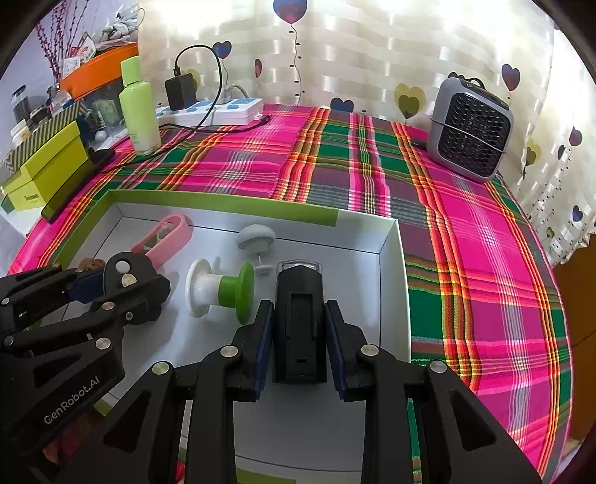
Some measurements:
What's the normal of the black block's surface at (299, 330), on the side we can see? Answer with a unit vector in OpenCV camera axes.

[0.01, -0.58, -0.82]

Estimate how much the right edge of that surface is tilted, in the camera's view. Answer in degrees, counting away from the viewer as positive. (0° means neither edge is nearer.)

1

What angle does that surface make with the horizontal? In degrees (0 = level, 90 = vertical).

5 degrees

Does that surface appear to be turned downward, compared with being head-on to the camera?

nope

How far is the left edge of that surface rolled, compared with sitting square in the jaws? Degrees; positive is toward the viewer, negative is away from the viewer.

0

